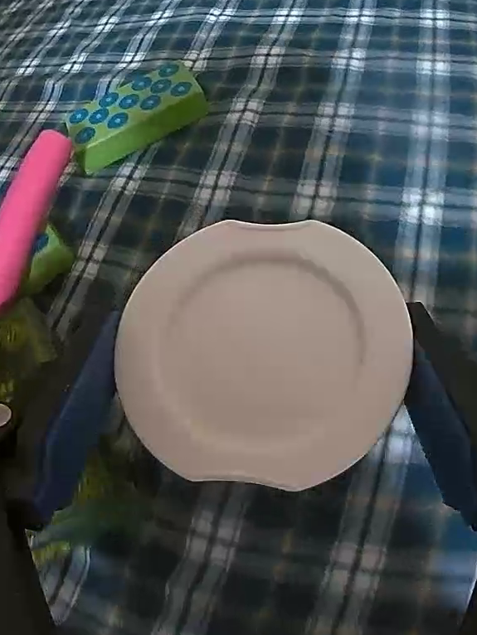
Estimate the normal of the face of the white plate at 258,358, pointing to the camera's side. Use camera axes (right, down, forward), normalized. x=-0.14, y=-0.35, z=-0.92
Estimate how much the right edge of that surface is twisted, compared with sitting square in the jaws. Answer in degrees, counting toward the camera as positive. 6
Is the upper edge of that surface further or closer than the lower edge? Further.
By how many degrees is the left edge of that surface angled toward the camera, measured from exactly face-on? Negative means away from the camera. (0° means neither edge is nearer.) -6
